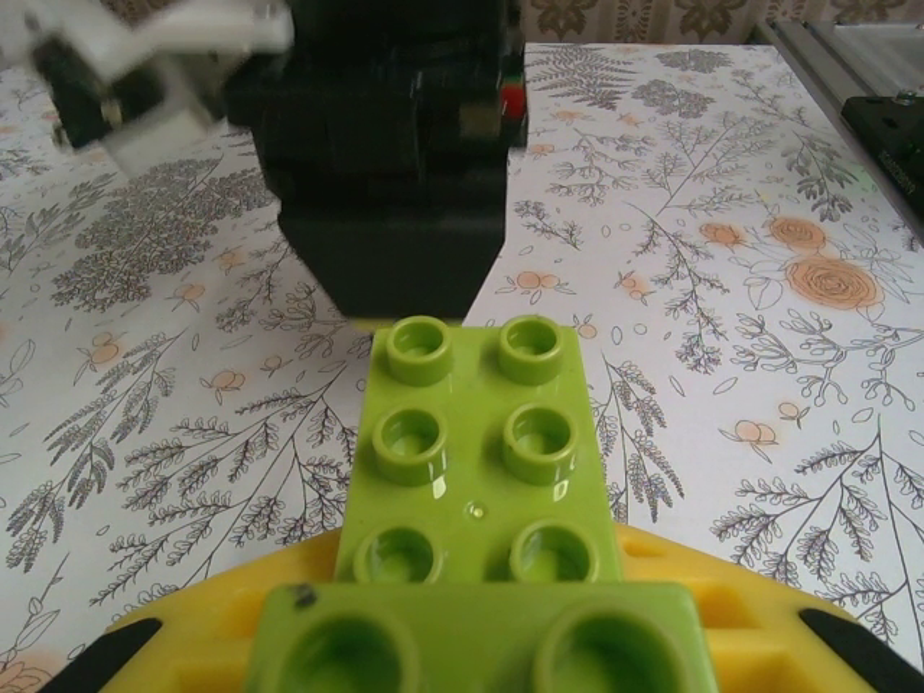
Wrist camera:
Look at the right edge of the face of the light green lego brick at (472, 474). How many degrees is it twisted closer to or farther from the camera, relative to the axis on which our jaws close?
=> 1 deg farther
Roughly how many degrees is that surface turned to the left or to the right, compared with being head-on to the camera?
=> 1 deg right
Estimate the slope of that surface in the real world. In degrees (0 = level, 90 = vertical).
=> 5 deg
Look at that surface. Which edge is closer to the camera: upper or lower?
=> lower
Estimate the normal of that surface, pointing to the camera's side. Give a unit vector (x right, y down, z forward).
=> (-0.01, -0.65, -0.76)
